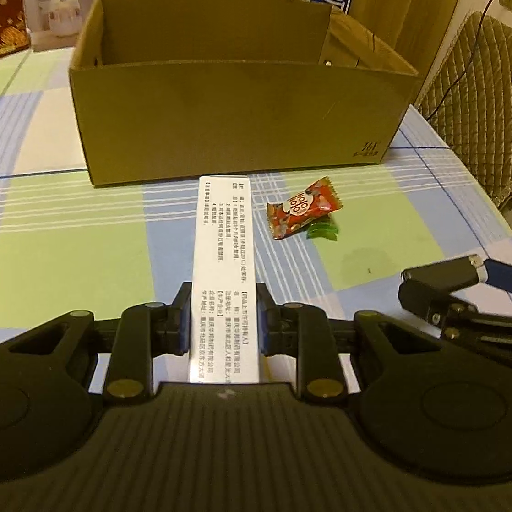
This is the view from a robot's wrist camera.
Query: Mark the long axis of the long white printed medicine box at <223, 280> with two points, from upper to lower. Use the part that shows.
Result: <223, 176> and <223, 383>
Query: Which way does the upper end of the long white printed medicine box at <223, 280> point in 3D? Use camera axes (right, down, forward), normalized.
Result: [-0.05, -0.87, 0.49]
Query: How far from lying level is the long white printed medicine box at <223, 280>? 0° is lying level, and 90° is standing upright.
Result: 2 degrees
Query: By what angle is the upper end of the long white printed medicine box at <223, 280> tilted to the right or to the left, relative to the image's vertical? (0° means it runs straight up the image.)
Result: 0 degrees
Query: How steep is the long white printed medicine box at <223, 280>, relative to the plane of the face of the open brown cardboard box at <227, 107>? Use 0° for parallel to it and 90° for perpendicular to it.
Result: 78 degrees
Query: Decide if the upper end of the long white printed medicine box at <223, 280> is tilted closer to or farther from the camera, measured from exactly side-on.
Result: farther
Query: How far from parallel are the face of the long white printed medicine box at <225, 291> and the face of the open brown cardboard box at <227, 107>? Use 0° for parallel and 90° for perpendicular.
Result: 90 degrees
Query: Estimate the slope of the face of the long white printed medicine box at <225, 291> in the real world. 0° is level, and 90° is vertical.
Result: 5 degrees
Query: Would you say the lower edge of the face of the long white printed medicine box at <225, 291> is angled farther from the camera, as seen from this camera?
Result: nope
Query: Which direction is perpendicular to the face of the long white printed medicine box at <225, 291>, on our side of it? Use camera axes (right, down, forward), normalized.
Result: [0.10, -0.49, -0.87]
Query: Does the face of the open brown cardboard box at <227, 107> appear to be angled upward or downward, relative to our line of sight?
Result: down
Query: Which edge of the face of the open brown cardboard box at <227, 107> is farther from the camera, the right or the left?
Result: right
